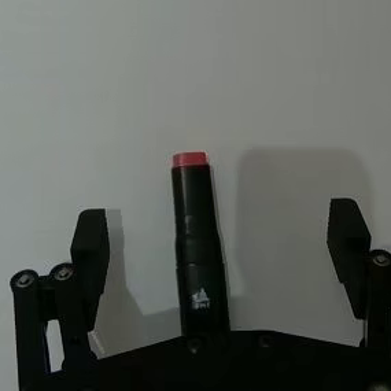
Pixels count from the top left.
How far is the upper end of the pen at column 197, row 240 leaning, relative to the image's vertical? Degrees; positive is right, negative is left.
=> -5
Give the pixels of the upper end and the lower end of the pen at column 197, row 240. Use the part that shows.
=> column 190, row 152 and column 205, row 336
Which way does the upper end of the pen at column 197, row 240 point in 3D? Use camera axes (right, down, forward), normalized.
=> [-0.08, -0.98, 0.19]
